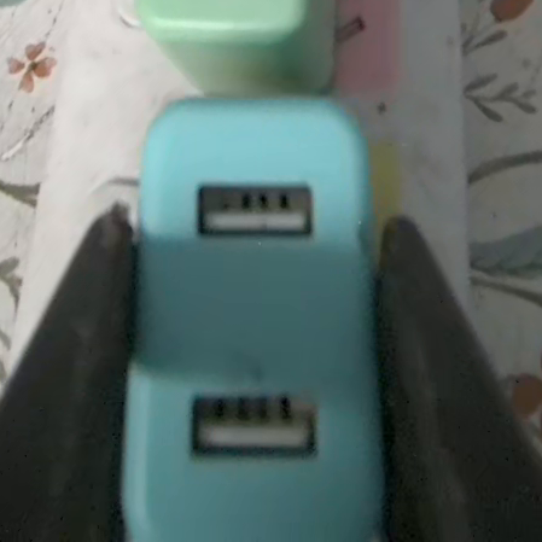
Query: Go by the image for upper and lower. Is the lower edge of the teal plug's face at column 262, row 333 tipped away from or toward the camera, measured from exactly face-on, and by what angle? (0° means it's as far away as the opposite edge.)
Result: Away by 6 degrees
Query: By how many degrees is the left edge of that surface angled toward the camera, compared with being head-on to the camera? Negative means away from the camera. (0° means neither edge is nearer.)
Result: 1
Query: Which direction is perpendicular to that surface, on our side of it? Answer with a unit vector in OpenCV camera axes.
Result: (0.03, 0.05, -1.00)
